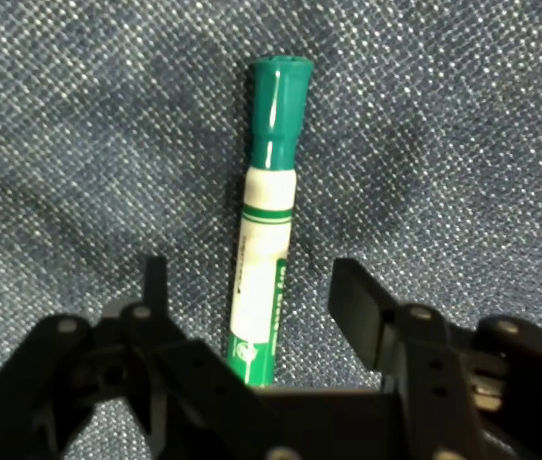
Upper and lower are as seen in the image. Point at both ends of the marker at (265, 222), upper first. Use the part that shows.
(281, 55) and (250, 385)
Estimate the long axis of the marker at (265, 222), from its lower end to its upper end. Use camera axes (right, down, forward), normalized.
x=0.09, y=-0.93, z=-0.35
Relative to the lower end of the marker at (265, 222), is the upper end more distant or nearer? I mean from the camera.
Nearer.
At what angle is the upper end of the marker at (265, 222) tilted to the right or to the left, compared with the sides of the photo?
5° right.
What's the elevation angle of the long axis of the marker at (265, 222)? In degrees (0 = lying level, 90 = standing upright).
2°.
